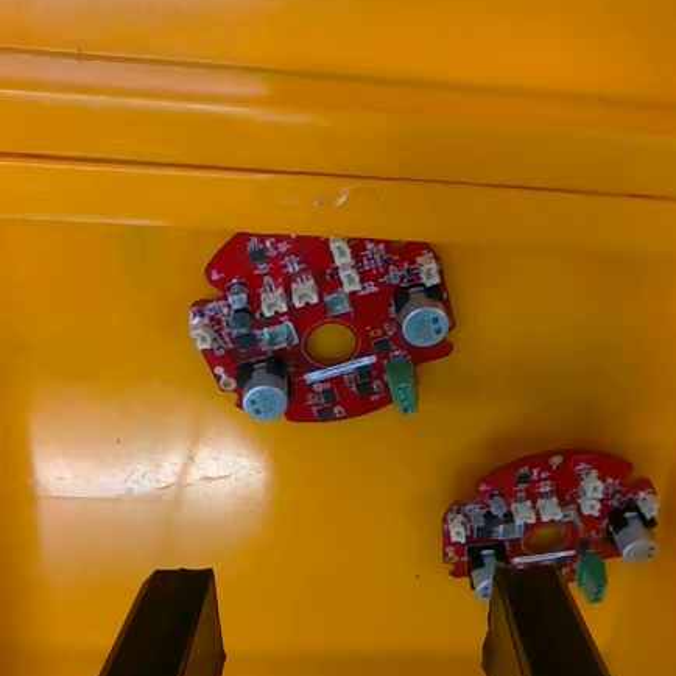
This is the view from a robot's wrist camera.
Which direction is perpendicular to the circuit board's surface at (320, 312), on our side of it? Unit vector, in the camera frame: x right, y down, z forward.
[0.07, 0.56, -0.83]
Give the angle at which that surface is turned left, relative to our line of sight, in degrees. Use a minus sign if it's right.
-3
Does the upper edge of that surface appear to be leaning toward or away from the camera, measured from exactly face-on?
Toward
